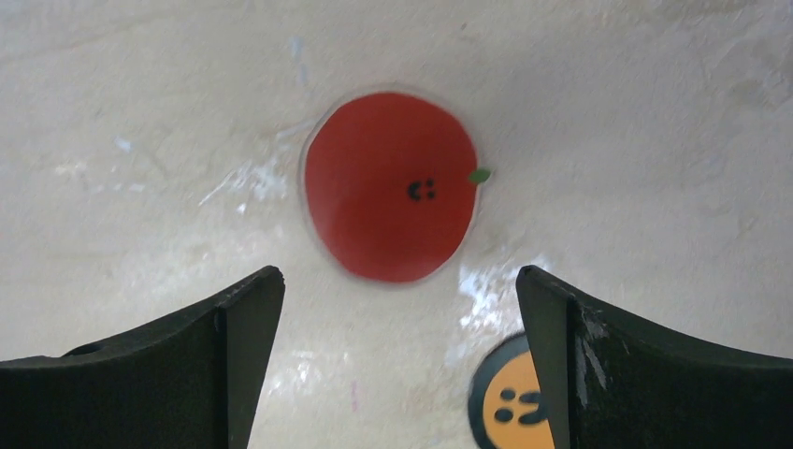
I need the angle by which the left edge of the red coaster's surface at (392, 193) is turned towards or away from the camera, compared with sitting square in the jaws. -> 2 degrees away from the camera.
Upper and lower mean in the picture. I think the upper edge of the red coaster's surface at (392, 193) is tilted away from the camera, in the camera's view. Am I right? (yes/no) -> No.
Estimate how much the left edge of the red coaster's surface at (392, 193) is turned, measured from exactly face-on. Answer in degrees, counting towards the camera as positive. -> -3
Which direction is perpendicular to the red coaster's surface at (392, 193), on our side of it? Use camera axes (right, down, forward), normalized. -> [-0.05, 0.23, -0.97]
